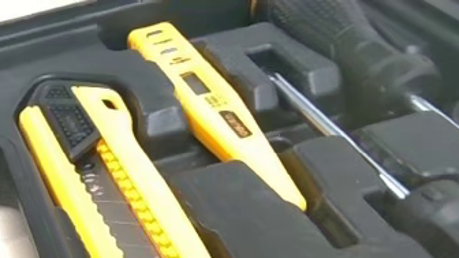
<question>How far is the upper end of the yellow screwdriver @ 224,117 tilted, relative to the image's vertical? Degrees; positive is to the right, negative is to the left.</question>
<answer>-39</answer>
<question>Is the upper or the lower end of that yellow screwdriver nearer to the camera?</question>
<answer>lower</answer>
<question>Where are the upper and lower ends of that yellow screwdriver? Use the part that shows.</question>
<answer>144,20 and 301,212</answer>
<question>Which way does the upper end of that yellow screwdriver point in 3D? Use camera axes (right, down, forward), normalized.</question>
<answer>[-0.44, -0.53, 0.73]</answer>
